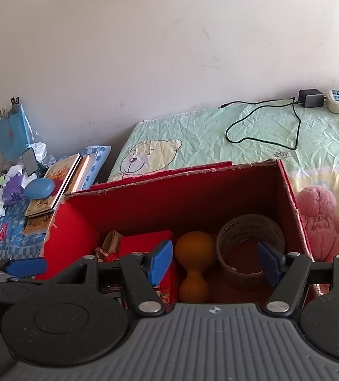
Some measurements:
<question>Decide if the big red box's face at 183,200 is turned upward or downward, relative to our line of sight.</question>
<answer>down</answer>
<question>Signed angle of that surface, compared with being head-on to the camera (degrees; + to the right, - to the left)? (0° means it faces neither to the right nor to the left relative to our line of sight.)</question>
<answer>-6</answer>
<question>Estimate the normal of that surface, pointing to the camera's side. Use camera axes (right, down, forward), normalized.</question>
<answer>[-0.12, 0.74, -0.66]</answer>
